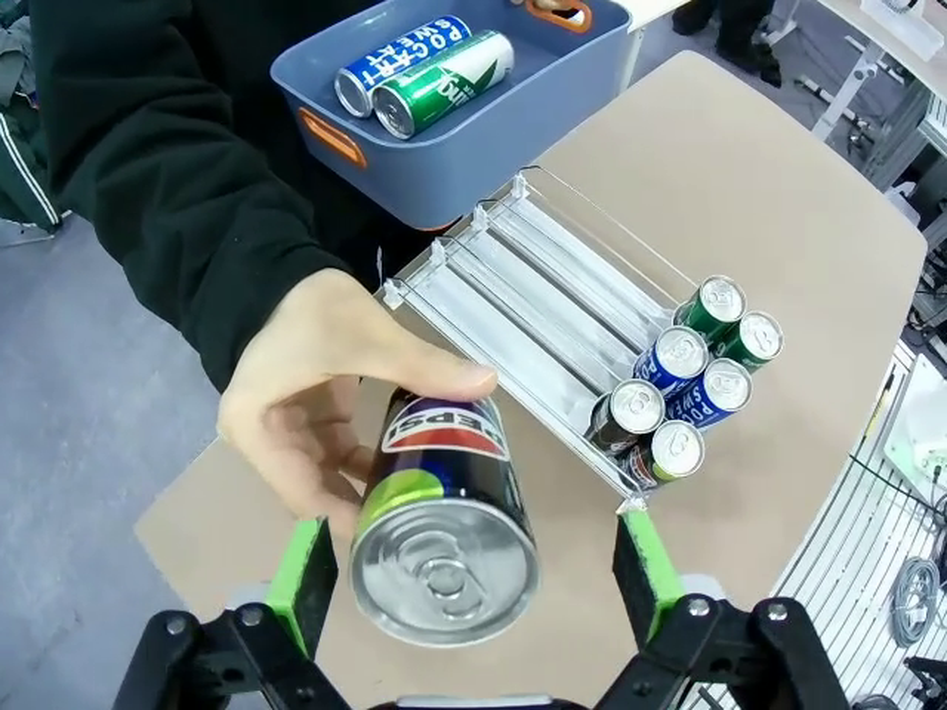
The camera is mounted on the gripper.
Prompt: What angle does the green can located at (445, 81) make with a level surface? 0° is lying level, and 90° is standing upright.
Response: 0 deg

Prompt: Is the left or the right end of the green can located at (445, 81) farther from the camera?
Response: right

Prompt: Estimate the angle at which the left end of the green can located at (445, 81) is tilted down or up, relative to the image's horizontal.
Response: down by 30 deg

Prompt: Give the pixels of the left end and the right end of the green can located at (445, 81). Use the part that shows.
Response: (380, 121) and (511, 45)

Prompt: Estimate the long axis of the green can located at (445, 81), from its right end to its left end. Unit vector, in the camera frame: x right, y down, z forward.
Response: [-0.71, 0.65, -0.27]

